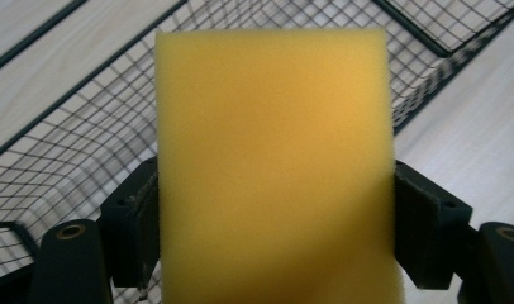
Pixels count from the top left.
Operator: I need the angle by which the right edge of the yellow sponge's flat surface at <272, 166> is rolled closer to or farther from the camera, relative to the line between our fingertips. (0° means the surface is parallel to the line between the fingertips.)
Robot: 2° farther.
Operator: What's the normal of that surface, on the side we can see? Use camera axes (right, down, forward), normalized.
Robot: x=0.08, y=0.00, z=-1.00
